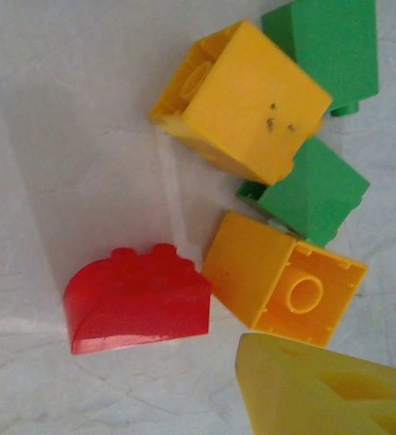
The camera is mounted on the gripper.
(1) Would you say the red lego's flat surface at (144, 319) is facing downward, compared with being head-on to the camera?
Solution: Yes
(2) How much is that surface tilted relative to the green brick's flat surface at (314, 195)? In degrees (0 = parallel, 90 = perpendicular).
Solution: 4 degrees
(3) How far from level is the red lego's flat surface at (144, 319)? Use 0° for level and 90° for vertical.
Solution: 5 degrees
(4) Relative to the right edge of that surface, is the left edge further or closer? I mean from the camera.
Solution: Closer
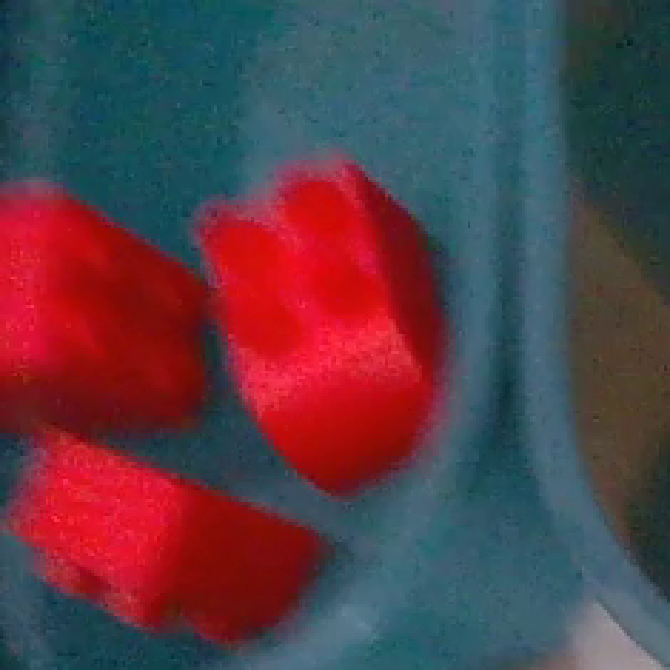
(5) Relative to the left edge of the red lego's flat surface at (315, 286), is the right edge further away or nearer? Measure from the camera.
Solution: Nearer
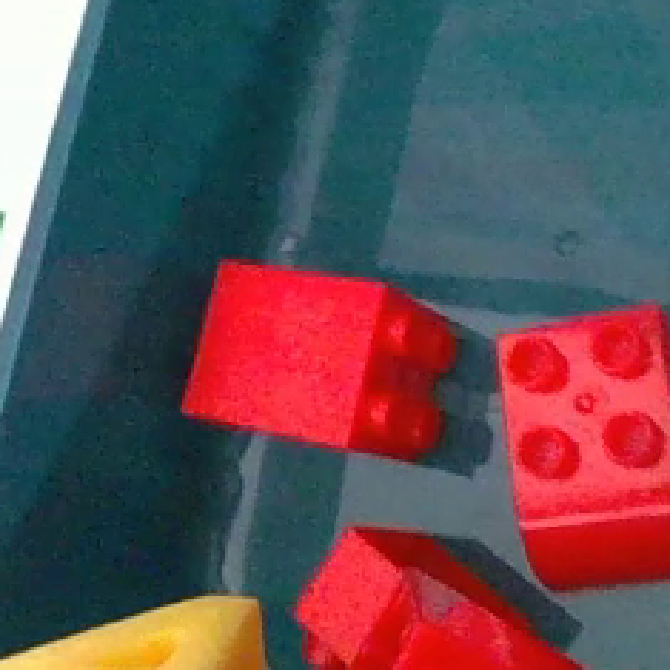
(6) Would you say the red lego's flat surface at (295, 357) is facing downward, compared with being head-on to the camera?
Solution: No
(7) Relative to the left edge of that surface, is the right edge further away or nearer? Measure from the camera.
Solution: Nearer
